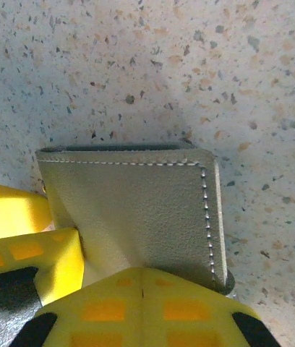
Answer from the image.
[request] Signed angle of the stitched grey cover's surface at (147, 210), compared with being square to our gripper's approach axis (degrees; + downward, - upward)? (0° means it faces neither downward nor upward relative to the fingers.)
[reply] -5
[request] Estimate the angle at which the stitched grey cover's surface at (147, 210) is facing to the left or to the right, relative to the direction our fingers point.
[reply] 34° to the left
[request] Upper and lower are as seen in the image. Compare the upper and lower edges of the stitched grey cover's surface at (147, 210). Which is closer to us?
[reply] the upper edge
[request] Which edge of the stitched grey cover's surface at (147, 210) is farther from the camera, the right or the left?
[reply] the left edge
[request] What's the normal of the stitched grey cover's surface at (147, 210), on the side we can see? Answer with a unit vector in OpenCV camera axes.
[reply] (-0.54, 0.29, -0.79)
